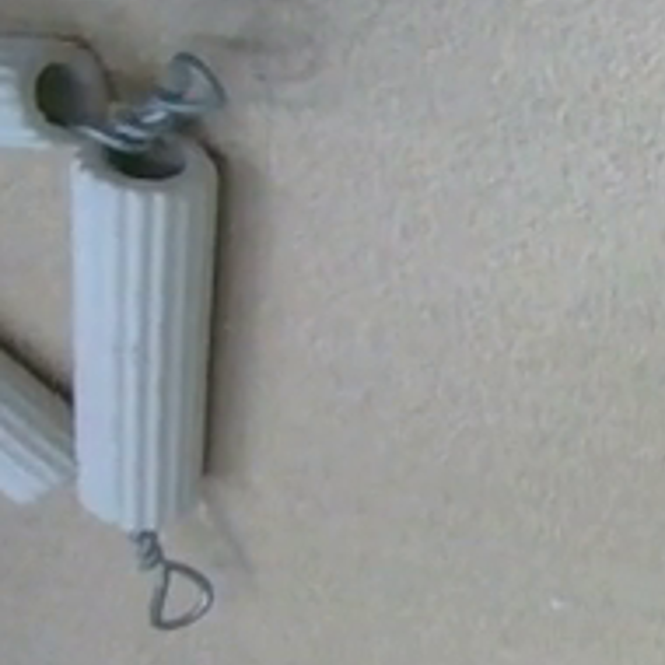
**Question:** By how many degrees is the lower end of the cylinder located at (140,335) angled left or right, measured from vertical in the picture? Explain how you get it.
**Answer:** Ends: lower (132,533); upper (148,137)
Result: Left by 2°.

